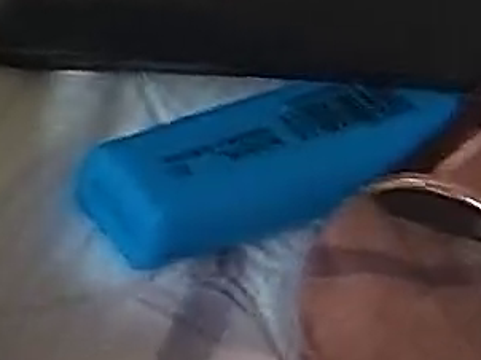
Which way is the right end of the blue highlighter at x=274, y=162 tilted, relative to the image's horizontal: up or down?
Up

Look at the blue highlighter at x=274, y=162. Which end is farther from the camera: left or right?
Right

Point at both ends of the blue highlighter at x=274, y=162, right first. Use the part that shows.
x=462, y=95 and x=80, y=221

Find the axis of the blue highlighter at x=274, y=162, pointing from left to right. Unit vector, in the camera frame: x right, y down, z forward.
[0.78, -0.22, 0.59]

